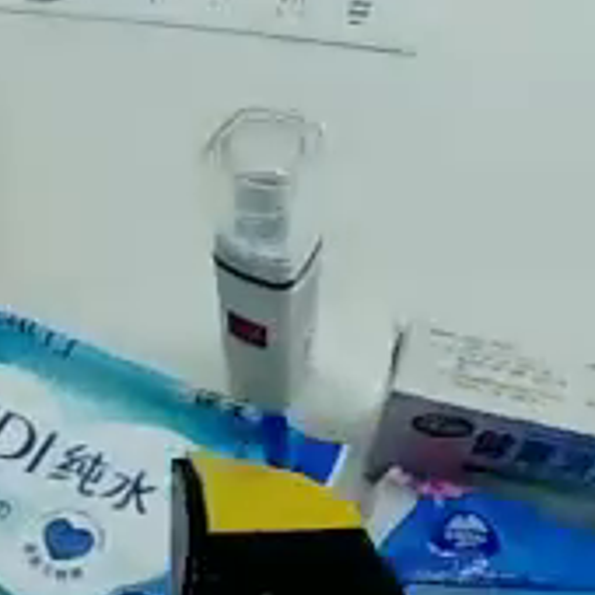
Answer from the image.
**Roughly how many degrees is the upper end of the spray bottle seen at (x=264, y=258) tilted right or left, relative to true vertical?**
0 degrees

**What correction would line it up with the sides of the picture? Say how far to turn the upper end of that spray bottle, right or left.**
Turn it right by 1 degree

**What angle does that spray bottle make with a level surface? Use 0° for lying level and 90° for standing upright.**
82 degrees

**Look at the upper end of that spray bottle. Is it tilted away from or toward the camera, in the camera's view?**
Toward

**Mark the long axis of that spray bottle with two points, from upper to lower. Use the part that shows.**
(x=258, y=109) and (x=264, y=408)

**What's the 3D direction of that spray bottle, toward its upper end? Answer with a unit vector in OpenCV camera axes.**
(0.01, -0.68, -0.73)

